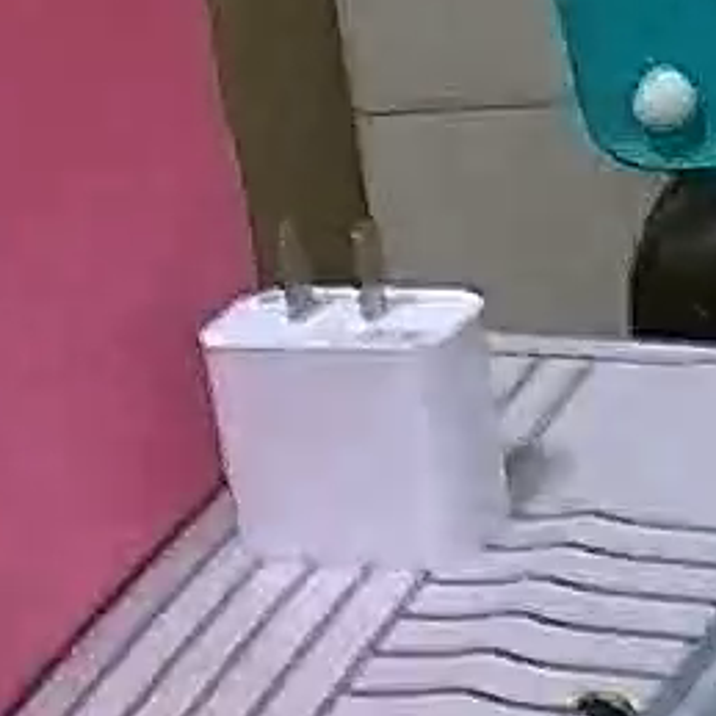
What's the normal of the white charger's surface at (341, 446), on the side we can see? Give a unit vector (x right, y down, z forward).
[-0.36, 0.38, -0.85]
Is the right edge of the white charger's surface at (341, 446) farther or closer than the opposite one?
Closer.
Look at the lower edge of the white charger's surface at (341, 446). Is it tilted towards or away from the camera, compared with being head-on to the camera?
Away from the camera.
